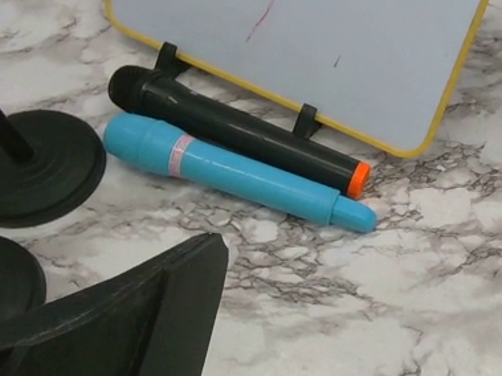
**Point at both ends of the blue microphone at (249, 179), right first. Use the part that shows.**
(376, 222) and (105, 130)

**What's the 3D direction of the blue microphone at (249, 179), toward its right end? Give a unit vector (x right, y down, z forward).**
(0.92, 0.32, -0.23)

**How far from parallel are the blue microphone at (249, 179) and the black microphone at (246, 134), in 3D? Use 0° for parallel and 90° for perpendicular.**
5 degrees

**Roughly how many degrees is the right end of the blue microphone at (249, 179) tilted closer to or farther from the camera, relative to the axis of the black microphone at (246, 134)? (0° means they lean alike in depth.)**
2 degrees farther

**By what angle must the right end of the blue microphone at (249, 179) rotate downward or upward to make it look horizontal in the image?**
turn it 19 degrees up

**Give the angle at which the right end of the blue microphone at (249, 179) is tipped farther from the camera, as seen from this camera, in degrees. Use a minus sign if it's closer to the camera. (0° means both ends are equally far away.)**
-15

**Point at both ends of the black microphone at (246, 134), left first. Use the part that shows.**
(112, 76) and (365, 184)

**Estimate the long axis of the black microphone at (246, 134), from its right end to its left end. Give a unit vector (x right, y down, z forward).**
(-0.88, -0.39, 0.27)

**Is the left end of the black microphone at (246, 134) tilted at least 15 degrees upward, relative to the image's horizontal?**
yes

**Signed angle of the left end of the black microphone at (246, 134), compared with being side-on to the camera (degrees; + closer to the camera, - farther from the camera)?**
-20

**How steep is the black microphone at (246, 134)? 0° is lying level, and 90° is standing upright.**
4 degrees

